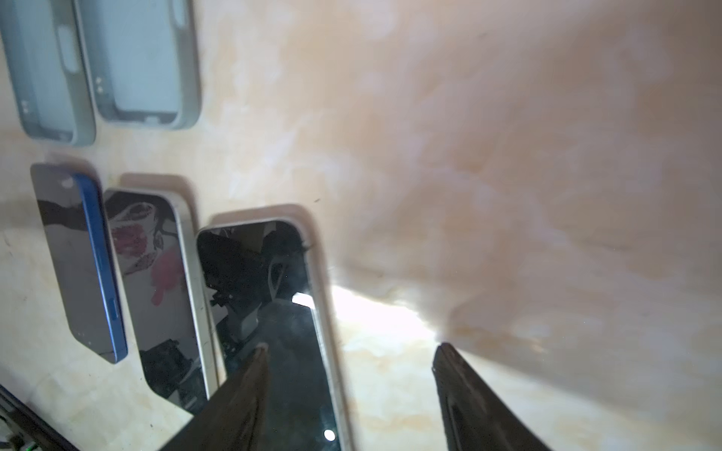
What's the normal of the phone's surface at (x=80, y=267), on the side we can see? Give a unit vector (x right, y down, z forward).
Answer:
[-0.34, 0.28, -0.90]
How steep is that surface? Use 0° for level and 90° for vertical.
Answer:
1°
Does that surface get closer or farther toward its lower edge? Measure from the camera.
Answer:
farther
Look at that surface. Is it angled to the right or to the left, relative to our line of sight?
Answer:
to the left
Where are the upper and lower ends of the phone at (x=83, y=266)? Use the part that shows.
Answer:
(x=63, y=163) and (x=103, y=368)
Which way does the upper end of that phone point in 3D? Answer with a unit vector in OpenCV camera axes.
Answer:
[0.14, -0.93, -0.33]
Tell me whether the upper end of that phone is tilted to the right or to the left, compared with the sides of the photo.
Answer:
to the left
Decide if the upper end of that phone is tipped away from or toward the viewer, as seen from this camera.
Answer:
toward the viewer
